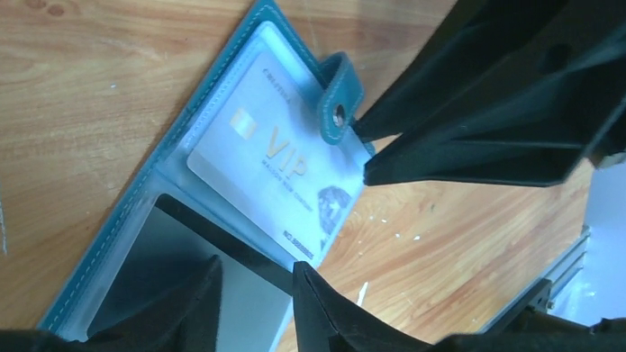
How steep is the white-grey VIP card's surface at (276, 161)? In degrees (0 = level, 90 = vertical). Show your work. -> Normal (right, down, forward): (0.72, 0.09, -0.68)
Up: (0.72, 0.12, -0.68)
Result: 1 degree.
